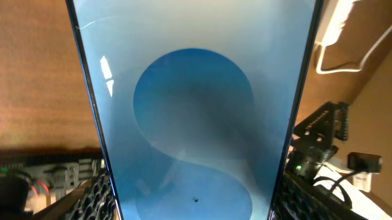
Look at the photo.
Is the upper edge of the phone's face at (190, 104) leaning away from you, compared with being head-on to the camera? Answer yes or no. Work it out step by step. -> Normal (right, down, forward): x=-0.01, y=0.38, z=-0.92
Result: No.
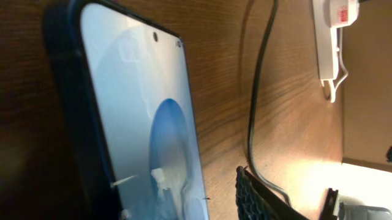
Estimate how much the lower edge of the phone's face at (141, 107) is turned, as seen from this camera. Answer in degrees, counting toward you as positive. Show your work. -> Normal (right, down, forward): x=0.88, y=-0.04, z=-0.47
Result: 4
